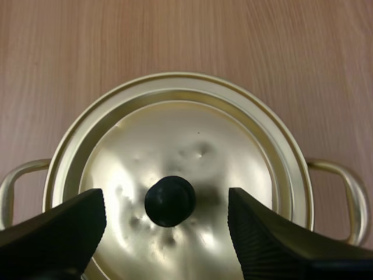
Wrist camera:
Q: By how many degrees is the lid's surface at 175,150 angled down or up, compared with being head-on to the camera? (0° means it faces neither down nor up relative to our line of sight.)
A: Up by 8 deg
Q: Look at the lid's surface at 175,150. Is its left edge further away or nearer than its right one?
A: Further away
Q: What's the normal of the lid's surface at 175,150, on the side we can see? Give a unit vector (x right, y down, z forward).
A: x=-0.10, y=-0.18, z=-0.98
